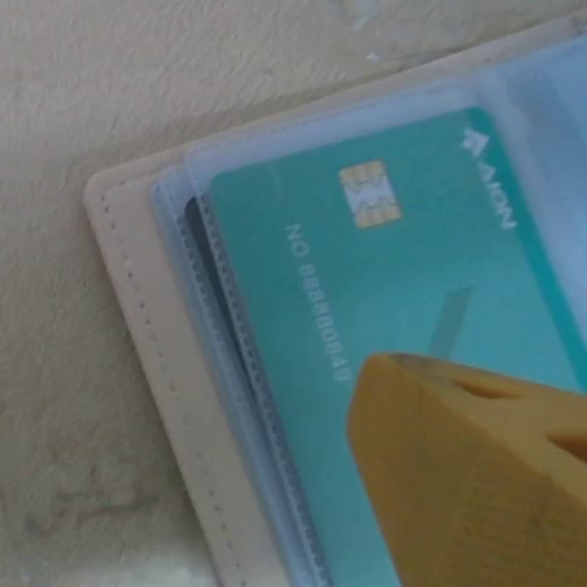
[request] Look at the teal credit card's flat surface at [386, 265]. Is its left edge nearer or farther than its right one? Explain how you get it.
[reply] Normal (right, down, forward): [0.36, 0.01, -0.93]
Result: Nearer.
